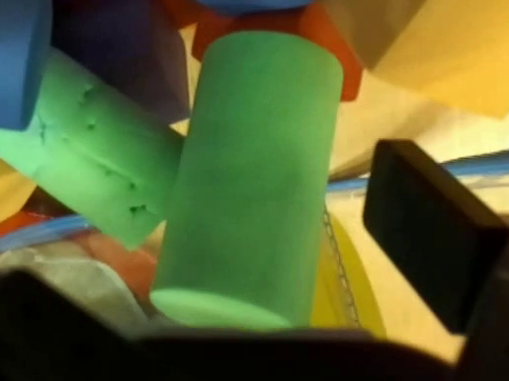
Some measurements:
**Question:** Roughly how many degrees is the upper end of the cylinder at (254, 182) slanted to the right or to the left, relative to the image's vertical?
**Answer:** To the right by 10 degrees.

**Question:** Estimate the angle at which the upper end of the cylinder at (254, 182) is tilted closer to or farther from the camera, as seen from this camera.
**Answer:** Farther from the camera by 25 degrees.

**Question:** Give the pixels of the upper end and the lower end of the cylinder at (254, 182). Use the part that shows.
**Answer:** (281, 33) and (226, 336)

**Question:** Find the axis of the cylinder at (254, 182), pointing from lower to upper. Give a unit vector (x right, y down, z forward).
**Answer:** (0.18, -0.90, 0.39)

